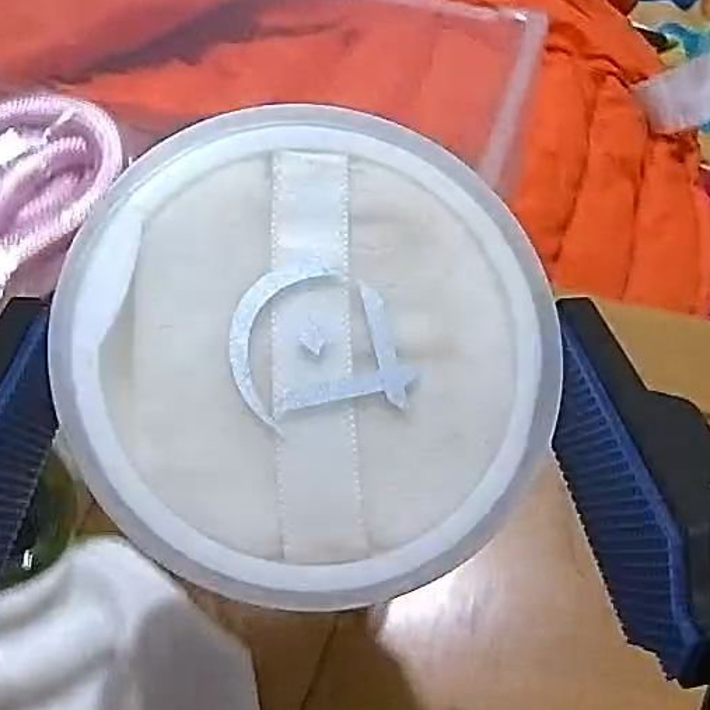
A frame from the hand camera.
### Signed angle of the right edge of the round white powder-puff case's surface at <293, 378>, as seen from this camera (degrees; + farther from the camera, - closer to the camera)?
6

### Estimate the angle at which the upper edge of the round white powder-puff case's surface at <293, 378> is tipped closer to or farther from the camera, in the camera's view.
6 deg farther.

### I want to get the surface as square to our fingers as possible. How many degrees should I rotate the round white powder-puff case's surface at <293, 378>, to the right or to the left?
Turn it 7 deg left.

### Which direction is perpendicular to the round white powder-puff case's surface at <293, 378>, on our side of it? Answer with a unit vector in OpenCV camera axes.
(0.17, -0.14, -0.98)

